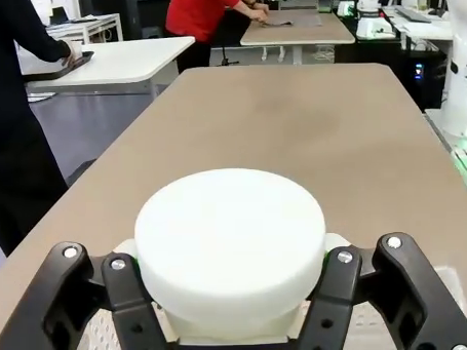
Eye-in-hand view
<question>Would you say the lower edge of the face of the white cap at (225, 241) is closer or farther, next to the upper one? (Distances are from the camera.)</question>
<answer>closer</answer>
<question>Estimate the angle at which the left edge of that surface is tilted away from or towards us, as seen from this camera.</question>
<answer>away by 6 degrees</answer>
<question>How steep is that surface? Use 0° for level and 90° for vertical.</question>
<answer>6 degrees</answer>
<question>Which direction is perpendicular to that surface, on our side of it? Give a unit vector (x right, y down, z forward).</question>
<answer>x=-0.07, y=-0.79, z=-0.62</answer>
